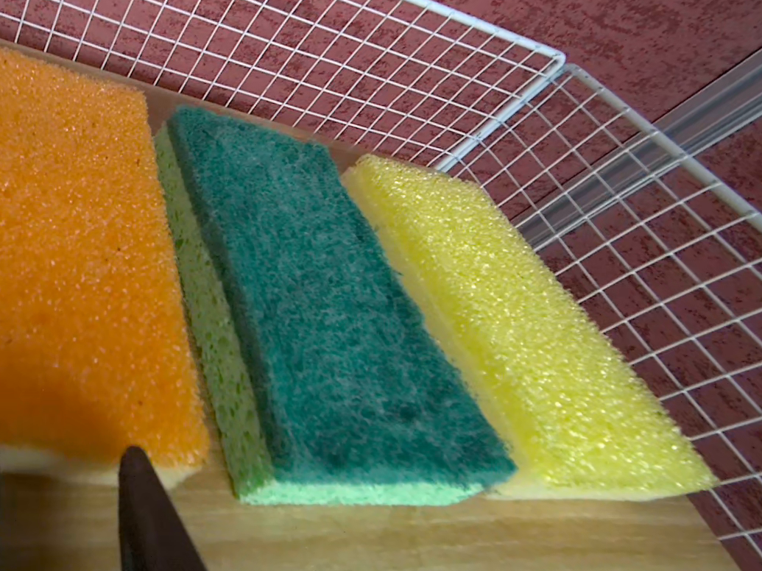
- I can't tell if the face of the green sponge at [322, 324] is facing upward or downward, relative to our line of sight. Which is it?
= Up.
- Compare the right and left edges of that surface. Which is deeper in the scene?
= Right.
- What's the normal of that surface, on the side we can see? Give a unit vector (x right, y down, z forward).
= x=0.68, y=-0.55, z=-0.49
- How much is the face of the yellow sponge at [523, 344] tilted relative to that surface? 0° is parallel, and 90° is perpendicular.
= 1°.
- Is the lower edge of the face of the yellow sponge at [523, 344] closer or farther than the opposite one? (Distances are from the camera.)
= Closer.
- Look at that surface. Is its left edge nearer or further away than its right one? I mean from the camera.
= Nearer.
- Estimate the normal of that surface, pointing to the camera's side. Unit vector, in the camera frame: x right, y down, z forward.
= x=0.67, y=-0.55, z=-0.50
